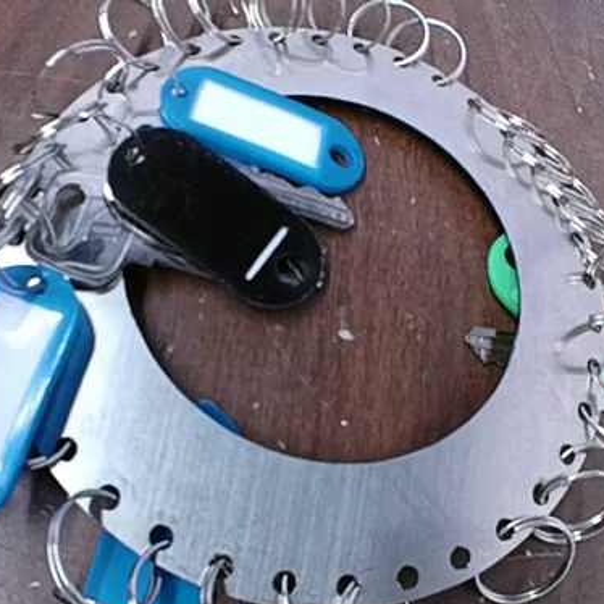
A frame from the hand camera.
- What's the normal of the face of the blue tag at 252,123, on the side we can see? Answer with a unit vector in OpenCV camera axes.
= x=0.35, y=-0.30, z=-0.89
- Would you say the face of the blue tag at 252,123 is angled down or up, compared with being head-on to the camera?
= Up.
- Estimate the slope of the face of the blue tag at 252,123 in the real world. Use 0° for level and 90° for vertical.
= 8 deg.
